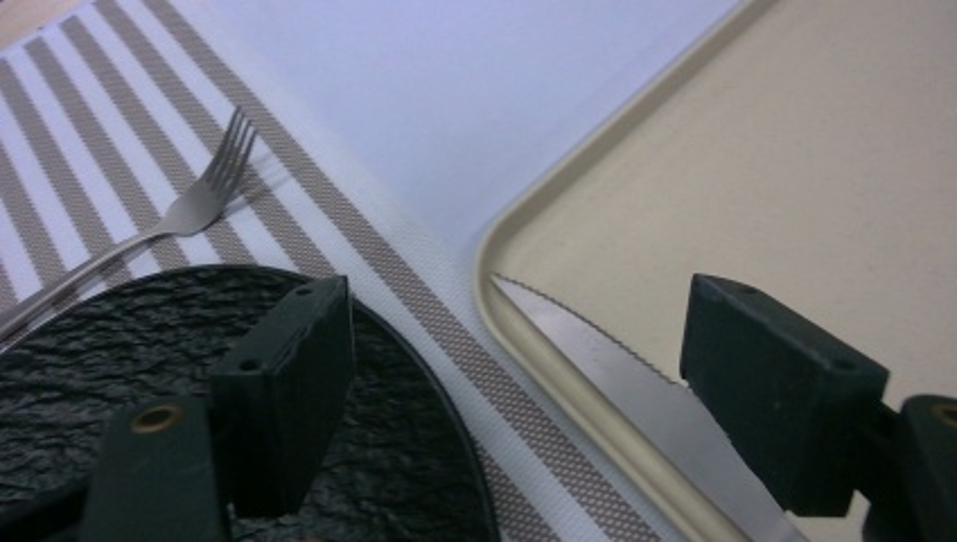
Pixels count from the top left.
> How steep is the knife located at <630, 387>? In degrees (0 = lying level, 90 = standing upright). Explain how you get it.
Ends: right <802, 540>; left <498, 270>
Axis, left to right (right, down, forward): (0.69, 0.63, -0.36)
Up: (-0.14, -0.40, -0.91)
Result: 1°
